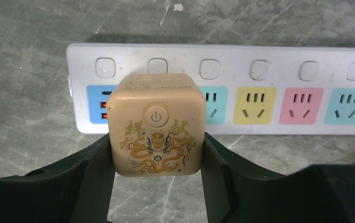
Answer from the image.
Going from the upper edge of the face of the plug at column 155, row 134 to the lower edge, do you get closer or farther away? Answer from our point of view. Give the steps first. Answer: Normal (right, down, forward): [0.08, 0.36, -0.93]
Result: farther away
